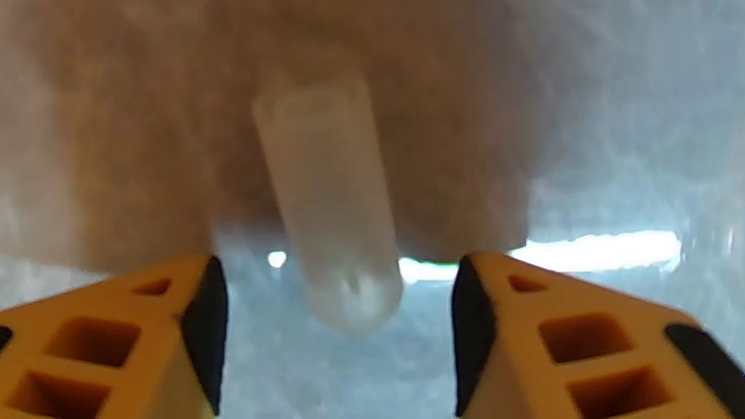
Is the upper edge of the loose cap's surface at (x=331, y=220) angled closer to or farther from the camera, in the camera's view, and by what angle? 35° closer to the camera
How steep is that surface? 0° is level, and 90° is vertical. 5°
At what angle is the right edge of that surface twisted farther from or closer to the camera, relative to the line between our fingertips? 6° closer to the camera
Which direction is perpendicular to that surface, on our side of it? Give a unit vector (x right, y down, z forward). (0.01, 0.56, -0.83)
